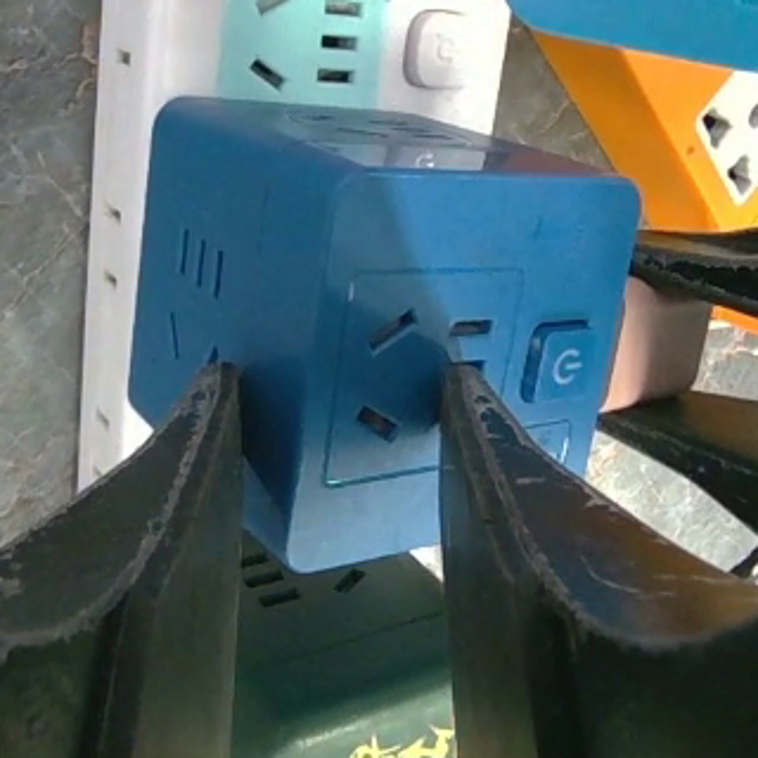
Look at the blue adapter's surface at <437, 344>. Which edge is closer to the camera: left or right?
the left edge
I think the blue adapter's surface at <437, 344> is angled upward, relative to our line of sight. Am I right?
no
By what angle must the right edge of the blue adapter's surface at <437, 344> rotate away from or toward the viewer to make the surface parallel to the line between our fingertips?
turn it 31 deg toward the viewer
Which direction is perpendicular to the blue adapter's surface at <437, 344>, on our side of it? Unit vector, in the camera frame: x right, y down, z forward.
(0.54, 0.35, -0.77)
